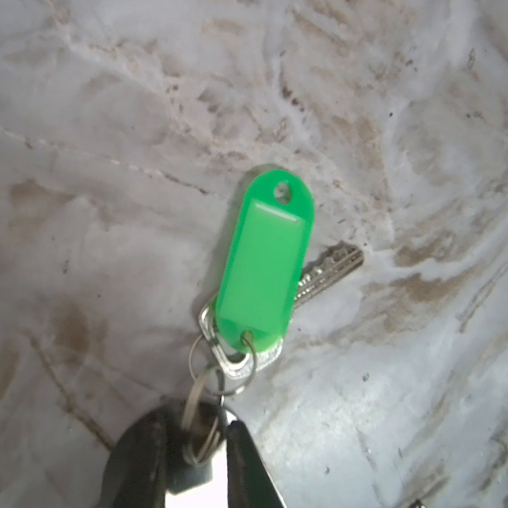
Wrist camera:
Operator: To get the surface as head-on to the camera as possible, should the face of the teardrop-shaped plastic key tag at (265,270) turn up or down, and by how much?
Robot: turn it 5° up
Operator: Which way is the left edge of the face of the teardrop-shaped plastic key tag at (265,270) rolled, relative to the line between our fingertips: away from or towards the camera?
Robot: towards
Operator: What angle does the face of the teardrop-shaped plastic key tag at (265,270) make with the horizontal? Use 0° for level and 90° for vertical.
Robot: 2°
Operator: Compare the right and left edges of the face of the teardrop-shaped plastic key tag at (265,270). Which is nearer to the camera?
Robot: left
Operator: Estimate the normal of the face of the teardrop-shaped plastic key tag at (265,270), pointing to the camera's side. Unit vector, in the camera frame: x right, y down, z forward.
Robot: x=0.37, y=0.05, z=-0.93
